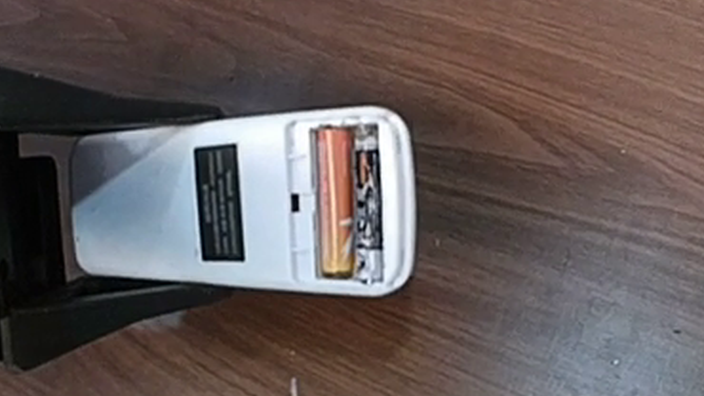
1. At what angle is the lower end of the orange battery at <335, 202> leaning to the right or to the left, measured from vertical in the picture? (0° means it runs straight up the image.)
to the right by 1 deg
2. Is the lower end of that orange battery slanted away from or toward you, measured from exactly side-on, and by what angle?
away from me by 4 deg
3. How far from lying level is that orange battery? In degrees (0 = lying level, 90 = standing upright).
26 deg
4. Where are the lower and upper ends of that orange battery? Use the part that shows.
<336, 277> and <334, 128>
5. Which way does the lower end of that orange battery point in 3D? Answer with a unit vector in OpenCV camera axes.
(0.01, 1.00, 0.07)
